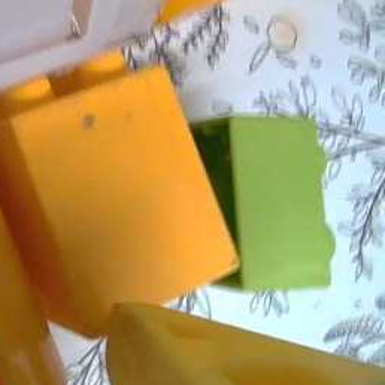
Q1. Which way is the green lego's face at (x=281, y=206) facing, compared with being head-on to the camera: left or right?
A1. right

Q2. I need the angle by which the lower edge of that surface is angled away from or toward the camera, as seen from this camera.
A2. toward by 1 deg

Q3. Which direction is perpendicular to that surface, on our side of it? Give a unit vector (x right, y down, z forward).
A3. [0.62, -0.02, -0.78]

